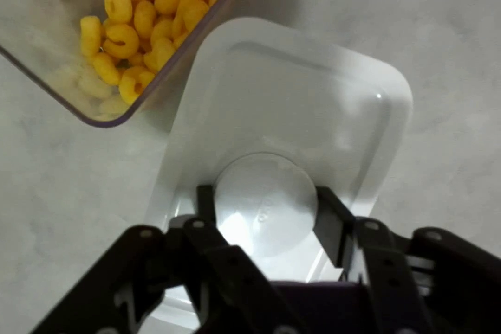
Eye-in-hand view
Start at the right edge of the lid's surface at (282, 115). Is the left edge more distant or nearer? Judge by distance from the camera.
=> Nearer
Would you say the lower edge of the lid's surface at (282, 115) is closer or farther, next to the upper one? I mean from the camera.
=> Farther
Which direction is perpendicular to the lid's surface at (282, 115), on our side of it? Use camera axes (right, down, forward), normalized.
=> (0.14, 0.31, -0.94)
